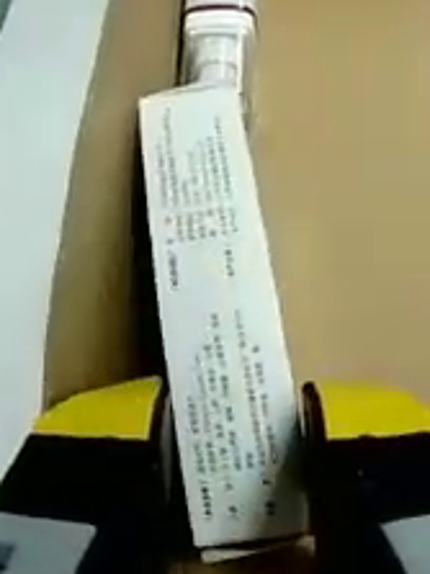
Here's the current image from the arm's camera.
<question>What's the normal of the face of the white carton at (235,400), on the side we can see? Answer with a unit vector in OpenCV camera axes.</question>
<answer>[-0.09, -0.33, -0.94]</answer>
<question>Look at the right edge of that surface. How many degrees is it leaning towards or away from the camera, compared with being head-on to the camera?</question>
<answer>3 deg towards the camera</answer>
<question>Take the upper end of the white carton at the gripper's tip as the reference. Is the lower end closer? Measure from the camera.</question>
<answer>yes</answer>
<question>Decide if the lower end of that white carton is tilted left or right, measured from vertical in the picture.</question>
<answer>right</answer>
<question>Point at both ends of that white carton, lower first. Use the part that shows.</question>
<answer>(256,543) and (188,87)</answer>
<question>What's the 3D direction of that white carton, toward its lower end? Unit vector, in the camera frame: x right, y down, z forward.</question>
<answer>[0.13, 0.94, -0.31]</answer>
